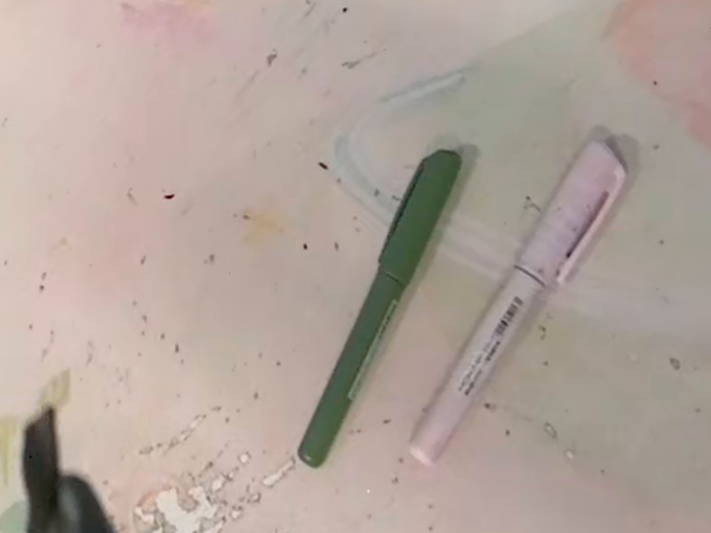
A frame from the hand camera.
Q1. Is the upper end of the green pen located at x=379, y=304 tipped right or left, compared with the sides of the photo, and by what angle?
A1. 24 degrees right.

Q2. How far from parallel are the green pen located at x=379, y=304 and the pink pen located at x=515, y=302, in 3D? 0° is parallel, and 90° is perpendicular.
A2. 9 degrees.

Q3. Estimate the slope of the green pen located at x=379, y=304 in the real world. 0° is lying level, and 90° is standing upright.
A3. 1 degree.

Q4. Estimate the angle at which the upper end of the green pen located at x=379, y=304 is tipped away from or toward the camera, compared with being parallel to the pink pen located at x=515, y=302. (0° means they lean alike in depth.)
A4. 3 degrees away.

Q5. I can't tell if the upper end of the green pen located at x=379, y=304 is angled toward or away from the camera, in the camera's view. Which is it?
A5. Away.

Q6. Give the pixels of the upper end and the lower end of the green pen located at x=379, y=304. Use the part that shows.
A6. x=447, y=148 and x=308, y=465

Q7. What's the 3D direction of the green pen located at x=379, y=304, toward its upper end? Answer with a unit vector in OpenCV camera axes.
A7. [0.44, -0.88, 0.15]

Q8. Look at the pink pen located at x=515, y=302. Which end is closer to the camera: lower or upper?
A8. Lower.

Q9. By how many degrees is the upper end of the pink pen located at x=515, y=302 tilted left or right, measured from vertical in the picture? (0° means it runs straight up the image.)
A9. 33 degrees right.

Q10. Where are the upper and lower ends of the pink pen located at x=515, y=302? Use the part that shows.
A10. x=616, y=145 and x=415, y=458

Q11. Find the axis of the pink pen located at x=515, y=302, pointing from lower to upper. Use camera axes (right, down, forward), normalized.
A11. [0.57, -0.81, 0.09]

